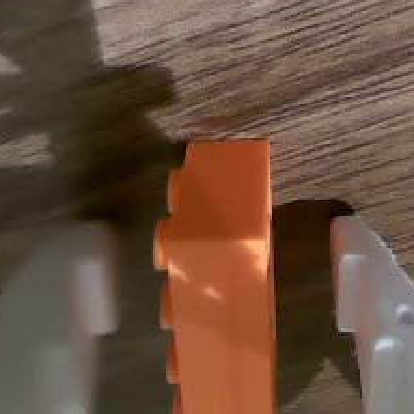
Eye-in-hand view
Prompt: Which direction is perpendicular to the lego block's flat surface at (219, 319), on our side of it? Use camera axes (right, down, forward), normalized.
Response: [-0.05, 0.54, -0.84]

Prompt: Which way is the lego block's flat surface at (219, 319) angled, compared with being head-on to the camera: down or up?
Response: down

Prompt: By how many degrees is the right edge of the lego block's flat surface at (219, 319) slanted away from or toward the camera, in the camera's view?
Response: toward the camera by 2°

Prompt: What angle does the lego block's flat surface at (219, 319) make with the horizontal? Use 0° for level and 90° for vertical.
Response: 4°

